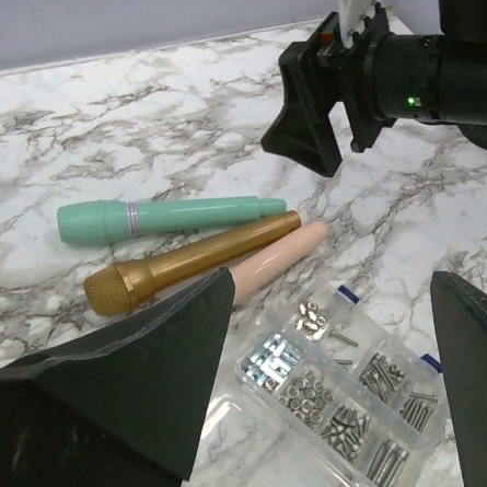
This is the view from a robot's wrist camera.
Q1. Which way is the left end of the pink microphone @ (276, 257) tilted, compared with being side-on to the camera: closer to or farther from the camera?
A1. Closer to the camera.

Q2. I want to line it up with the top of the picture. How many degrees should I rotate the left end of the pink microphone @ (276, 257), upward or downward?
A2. Turn it upward by 33°.

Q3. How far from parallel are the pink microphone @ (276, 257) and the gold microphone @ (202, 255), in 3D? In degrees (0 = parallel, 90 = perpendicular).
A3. 8°.

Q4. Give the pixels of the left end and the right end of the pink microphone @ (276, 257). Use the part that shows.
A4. (225, 291) and (325, 225)

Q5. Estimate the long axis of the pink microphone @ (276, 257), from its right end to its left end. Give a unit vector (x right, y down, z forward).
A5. (-0.77, 0.47, -0.43)

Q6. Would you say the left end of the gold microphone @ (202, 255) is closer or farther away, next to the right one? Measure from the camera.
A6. Closer.

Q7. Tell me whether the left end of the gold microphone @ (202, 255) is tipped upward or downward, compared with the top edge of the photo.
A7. Downward.

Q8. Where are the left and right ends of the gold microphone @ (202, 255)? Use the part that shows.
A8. (88, 301) and (299, 216)

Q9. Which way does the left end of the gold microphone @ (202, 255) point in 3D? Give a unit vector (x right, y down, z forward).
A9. (-0.85, 0.35, -0.39)

